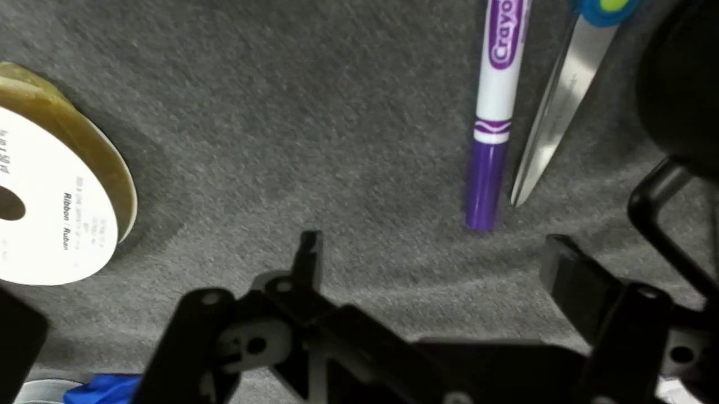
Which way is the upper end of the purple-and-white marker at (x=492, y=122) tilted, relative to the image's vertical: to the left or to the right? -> Right
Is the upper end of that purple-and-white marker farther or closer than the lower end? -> Closer
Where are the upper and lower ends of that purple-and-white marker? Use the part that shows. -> (x=511, y=0) and (x=477, y=229)
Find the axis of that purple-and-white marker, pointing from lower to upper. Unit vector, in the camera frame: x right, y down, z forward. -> [-0.07, -0.77, -0.63]
